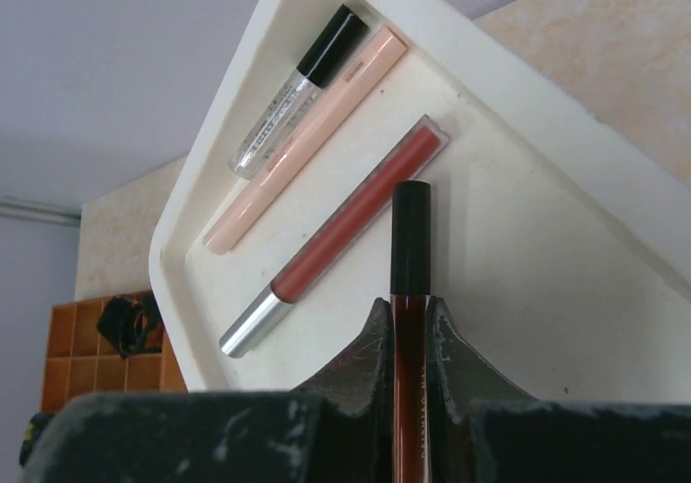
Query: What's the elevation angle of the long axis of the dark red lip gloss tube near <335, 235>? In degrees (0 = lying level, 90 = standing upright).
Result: 1 degree
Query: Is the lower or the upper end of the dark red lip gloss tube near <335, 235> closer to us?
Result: upper
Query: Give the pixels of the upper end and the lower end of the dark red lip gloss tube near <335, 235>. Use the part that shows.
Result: <435, 124> and <227, 355>
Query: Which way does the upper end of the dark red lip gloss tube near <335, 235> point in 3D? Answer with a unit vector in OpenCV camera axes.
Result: (0.62, -0.69, -0.37)
